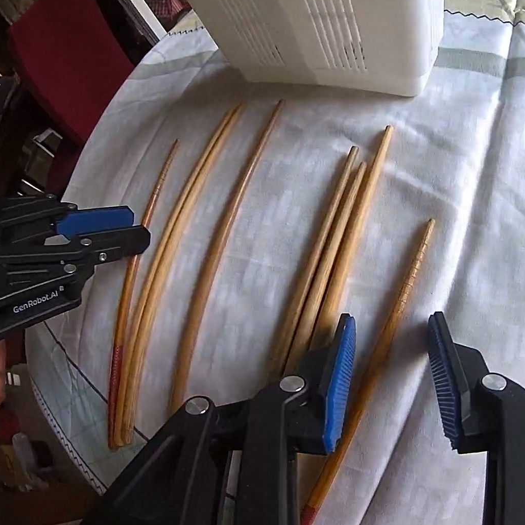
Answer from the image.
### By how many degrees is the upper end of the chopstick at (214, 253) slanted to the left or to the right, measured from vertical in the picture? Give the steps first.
Ends: upper (284, 101); lower (173, 415)
Result: to the right by 19°

